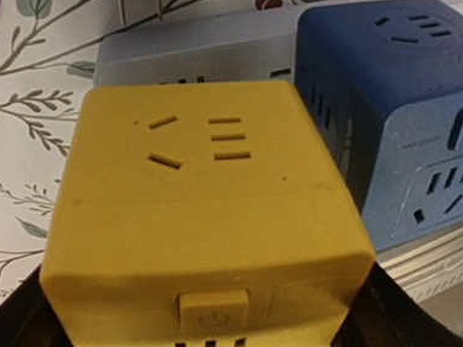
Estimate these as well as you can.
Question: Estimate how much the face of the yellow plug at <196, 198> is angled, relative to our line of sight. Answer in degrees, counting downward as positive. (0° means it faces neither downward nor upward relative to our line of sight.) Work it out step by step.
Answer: Normal (right, down, forward): x=0.03, y=-0.70, z=-0.71
Result: -41

